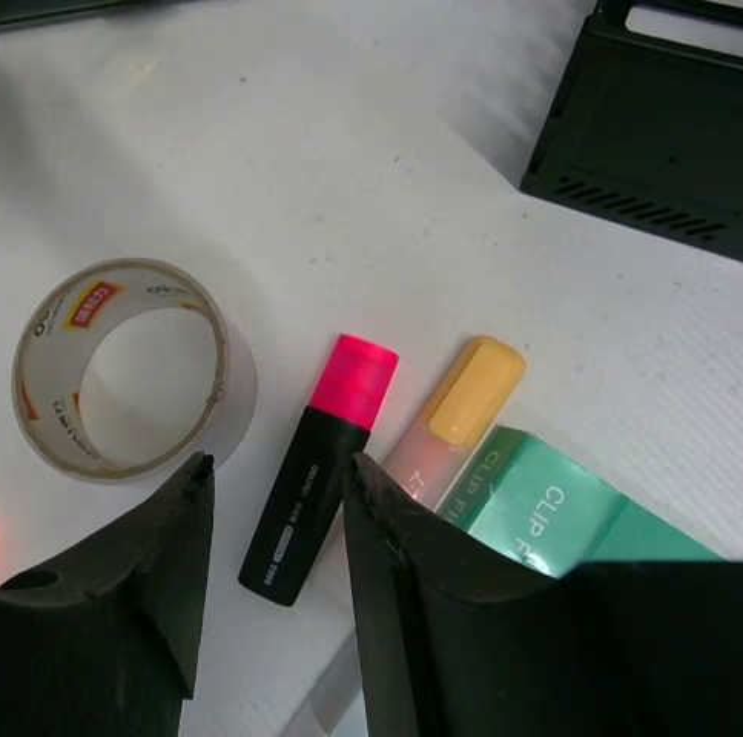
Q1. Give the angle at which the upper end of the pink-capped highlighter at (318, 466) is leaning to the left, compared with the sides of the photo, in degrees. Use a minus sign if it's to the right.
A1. -23

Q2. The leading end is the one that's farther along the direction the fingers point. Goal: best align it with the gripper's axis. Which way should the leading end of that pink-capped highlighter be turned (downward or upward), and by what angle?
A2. turn it downward by 36 deg

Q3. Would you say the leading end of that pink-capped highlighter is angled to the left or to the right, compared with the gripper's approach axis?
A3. to the right

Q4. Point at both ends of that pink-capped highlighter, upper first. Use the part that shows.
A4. (372, 342) and (262, 596)

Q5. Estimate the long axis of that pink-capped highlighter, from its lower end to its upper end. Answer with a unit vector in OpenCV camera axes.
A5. x=0.39, y=-0.91, z=0.16

